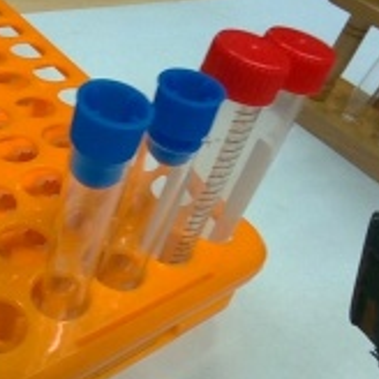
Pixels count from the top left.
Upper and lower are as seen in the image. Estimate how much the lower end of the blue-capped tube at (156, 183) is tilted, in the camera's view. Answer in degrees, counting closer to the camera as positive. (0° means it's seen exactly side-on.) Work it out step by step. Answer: Ends: lower (115, 289); upper (199, 72)
Axis, upper to lower (right, down, forward): [-0.31, 0.69, 0.65]
Result: -44
